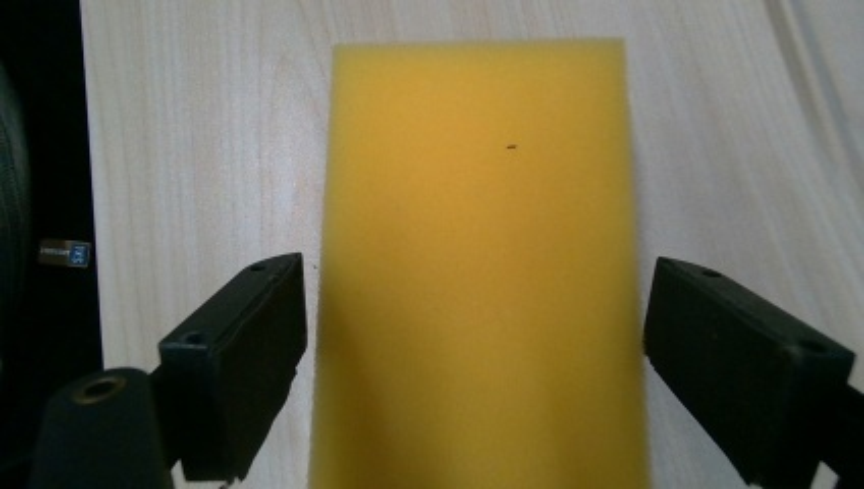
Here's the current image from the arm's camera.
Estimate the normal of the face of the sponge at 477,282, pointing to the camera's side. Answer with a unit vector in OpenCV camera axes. x=-0.07, y=-0.16, z=-0.99
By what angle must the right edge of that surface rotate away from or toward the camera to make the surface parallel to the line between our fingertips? Turn it 4 degrees away from the camera.
